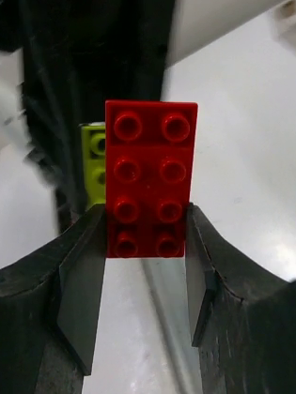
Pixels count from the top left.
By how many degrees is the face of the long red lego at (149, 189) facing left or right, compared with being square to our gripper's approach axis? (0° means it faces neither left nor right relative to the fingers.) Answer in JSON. {"direction": "right", "degrees": 4}
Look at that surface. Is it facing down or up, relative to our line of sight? down
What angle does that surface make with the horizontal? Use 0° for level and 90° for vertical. 64°
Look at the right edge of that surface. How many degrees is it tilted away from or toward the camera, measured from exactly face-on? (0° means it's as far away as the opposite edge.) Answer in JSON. {"direction": "away", "degrees": 2}
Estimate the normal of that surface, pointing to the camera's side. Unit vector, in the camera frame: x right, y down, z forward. [0.02, 0.36, -0.93]
